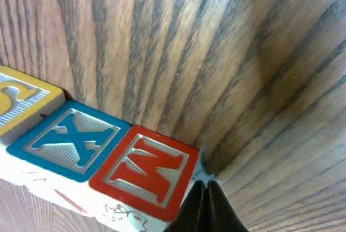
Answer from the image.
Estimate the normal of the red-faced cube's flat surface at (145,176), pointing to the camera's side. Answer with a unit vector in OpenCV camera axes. [0.11, -0.61, -0.79]
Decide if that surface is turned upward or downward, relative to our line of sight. Up.
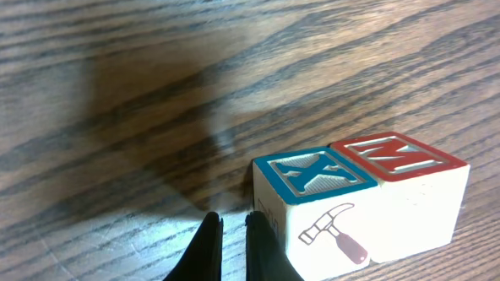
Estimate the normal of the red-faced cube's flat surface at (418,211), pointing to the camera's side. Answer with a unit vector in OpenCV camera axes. [0.28, 0.35, -0.89]
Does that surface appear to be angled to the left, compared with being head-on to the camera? No.
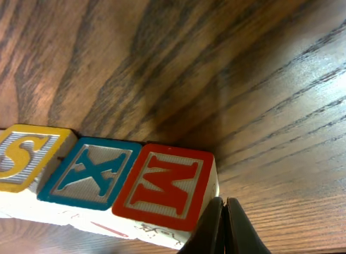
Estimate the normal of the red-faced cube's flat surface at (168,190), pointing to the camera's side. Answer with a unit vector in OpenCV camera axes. [-0.14, -0.65, -0.75]
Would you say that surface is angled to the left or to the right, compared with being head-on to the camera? Left.
